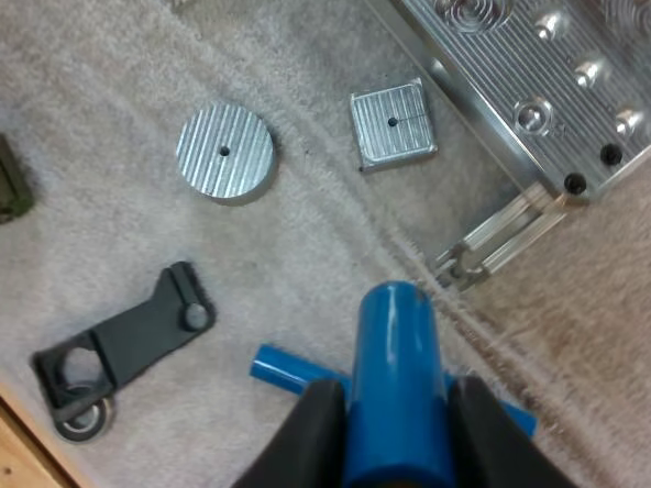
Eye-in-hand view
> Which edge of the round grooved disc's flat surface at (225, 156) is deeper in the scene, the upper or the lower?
upper
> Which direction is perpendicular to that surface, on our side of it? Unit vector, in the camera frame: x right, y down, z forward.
(-0.03, -0.09, -1.00)
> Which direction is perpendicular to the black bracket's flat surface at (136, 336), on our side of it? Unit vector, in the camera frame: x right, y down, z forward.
(0.05, -0.11, -0.99)
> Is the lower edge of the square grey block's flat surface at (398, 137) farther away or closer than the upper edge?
closer
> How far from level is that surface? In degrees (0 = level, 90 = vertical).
1 degree
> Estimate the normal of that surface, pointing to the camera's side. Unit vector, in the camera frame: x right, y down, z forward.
(-0.02, -0.09, -1.00)
